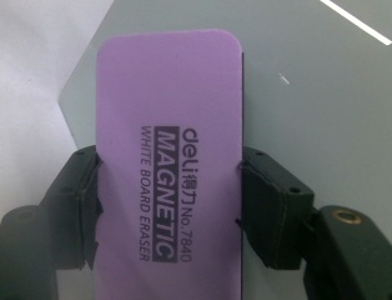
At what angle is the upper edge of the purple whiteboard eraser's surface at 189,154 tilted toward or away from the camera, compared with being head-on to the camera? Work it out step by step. Normal (right, down, forward): (0.02, -0.11, -0.99)
Result: Away by 5°.
